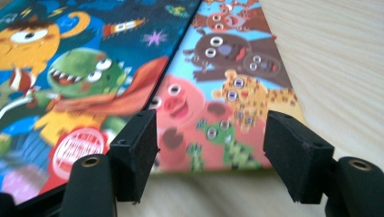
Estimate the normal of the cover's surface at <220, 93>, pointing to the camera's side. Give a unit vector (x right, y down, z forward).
x=-0.05, y=-0.53, z=-0.84

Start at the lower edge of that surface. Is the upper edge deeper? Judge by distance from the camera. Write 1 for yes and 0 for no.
1

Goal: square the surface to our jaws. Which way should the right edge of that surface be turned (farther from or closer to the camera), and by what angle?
turn it 4° farther from the camera

